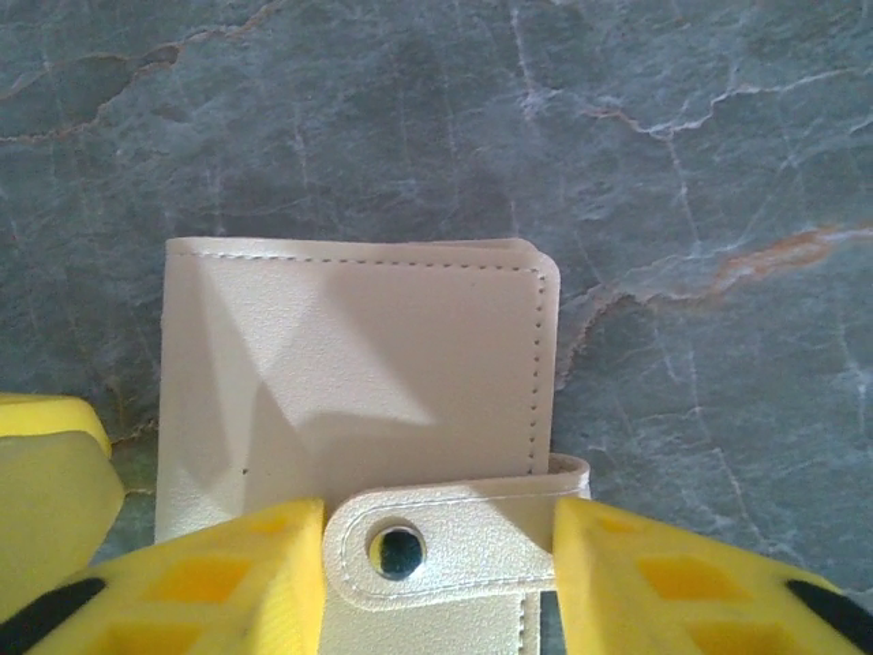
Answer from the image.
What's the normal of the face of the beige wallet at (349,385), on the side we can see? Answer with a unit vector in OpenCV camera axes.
(-0.14, 0.05, -0.99)
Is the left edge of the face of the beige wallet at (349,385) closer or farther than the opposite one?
Farther
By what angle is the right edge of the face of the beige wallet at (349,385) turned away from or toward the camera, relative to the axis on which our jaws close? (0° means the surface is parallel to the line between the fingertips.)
Toward by 7°
